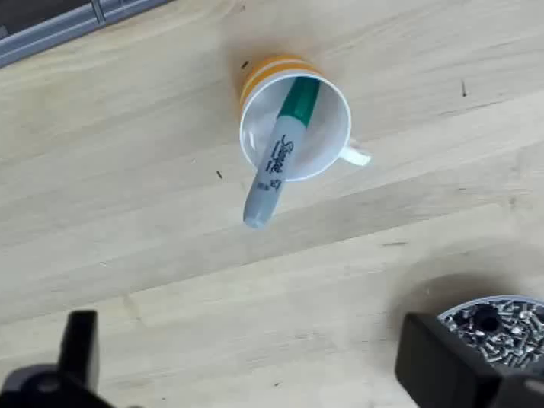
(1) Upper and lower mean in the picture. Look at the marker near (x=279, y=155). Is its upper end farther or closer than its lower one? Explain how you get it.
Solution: Ends: upper (x=309, y=77); lower (x=251, y=227)
Axis, lower to upper (right, down, forward): x=0.30, y=-0.82, z=0.48
Result: Farther
